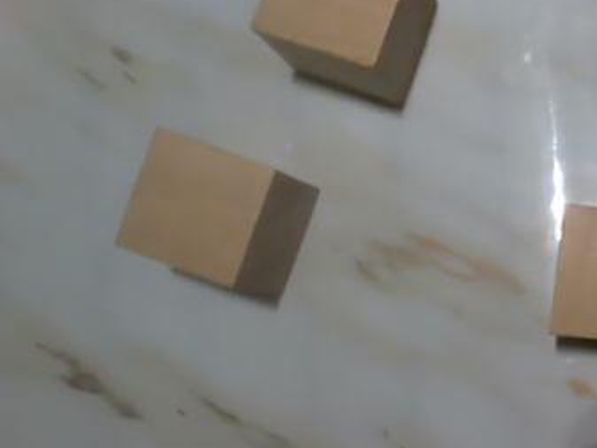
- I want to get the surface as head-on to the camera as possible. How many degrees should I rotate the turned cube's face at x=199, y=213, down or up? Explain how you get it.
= Normal (right, down, forward): (-0.37, -0.10, -0.92)
Result: Turn it 7 deg down.
